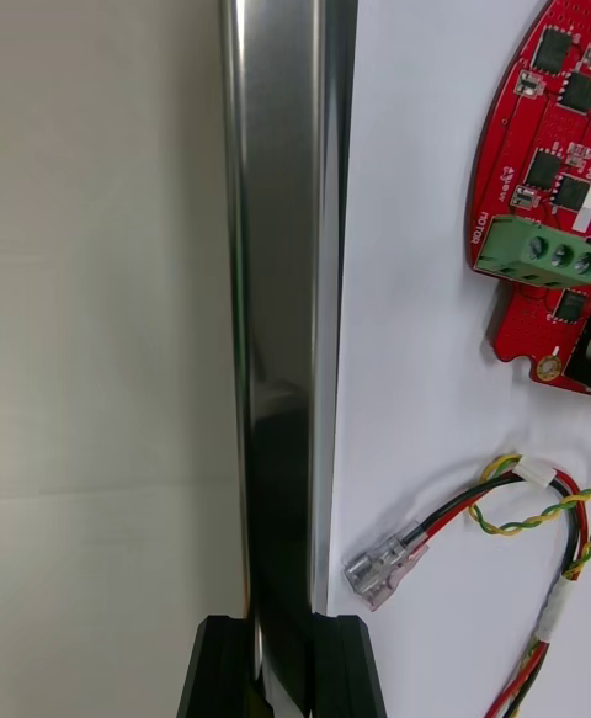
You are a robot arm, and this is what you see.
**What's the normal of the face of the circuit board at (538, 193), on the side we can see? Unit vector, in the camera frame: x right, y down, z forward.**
(0.09, 0.30, -0.95)

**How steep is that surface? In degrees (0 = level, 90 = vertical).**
2°.

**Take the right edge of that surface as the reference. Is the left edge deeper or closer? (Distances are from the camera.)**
Closer.

